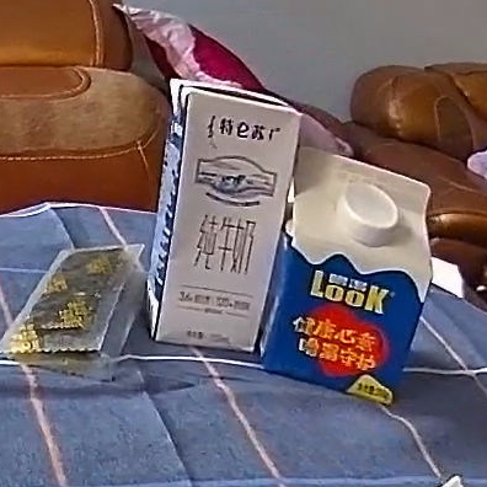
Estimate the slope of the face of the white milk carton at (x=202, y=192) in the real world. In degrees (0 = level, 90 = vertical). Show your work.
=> Normal (right, down, forward): x=0.24, y=0.35, z=-0.90
Up: x=0.23, y=-0.93, z=-0.29
Result: 89 degrees
